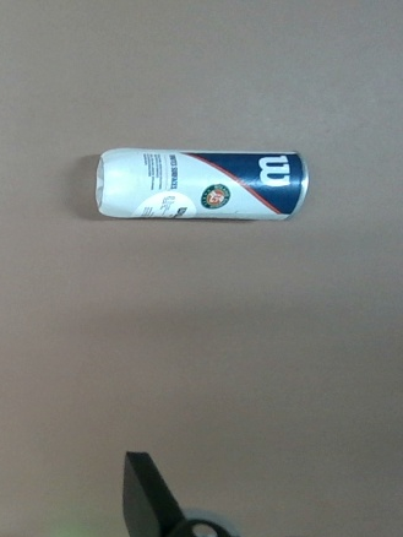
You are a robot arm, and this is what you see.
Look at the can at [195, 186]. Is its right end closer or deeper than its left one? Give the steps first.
Ends: right [306, 189]; left [96, 182]
Axis, left to right (right, down, forward): x=0.94, y=0.05, z=0.33
Result: Deeper.

